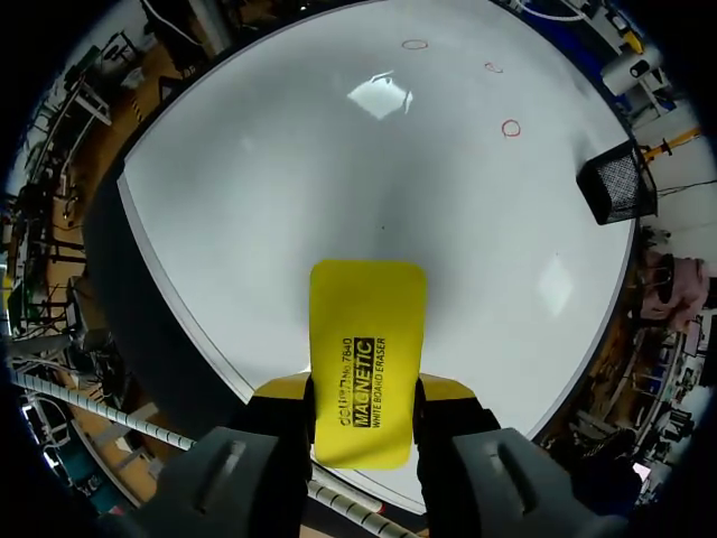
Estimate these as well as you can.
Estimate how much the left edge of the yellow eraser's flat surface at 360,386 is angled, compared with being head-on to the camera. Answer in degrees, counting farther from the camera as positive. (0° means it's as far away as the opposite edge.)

0

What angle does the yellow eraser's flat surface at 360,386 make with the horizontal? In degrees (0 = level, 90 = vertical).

2 degrees

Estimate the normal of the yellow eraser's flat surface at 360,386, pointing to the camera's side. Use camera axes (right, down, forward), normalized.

[0.00, -0.08, -1.00]

